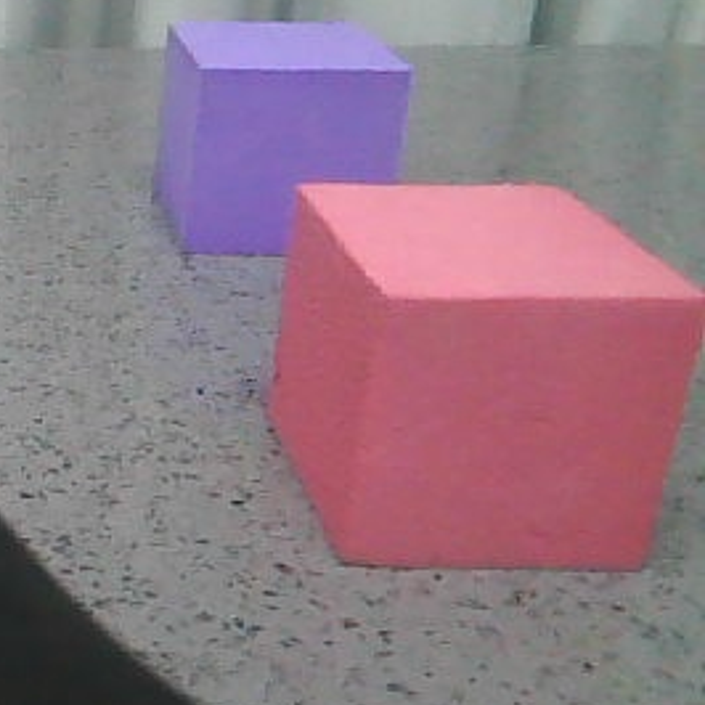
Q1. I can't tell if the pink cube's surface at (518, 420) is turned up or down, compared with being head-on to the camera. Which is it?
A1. down

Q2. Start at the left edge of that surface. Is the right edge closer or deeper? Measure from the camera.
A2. deeper

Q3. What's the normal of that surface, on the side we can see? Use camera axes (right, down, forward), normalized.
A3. (0.28, 0.46, -0.84)

